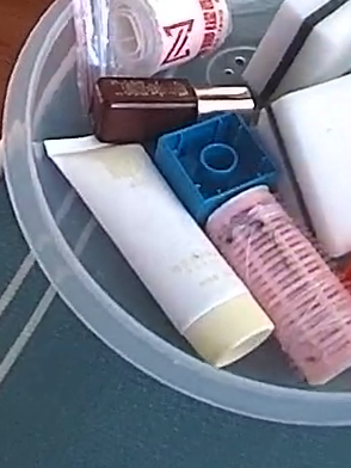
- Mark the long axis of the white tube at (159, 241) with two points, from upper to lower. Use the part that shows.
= (79, 121) and (243, 356)
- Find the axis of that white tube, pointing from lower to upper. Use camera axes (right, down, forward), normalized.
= [-0.51, -0.75, 0.41]
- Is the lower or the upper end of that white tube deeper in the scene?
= The upper end.
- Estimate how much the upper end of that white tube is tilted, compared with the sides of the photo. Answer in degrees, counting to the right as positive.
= -35
